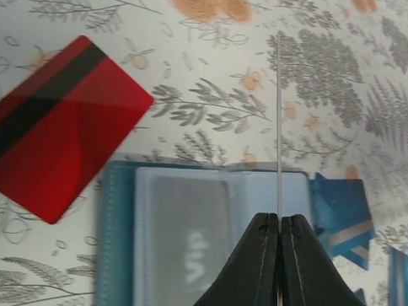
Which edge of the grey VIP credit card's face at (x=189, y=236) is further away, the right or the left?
The right edge.
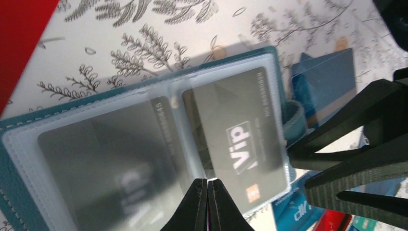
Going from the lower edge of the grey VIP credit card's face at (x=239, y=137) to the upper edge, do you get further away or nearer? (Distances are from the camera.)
Nearer.
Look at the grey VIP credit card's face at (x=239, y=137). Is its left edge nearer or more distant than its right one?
Nearer.
